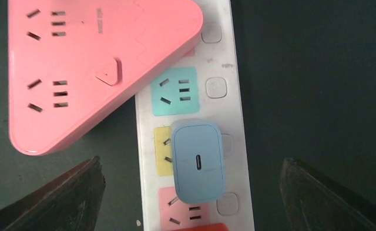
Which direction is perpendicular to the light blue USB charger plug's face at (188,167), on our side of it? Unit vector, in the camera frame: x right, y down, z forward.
[0.10, 0.02, -1.00]
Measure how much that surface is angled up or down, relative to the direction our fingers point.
Up by 31 degrees.
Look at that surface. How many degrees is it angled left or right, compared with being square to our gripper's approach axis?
Right by 7 degrees.
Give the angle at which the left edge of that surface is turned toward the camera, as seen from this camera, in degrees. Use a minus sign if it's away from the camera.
6
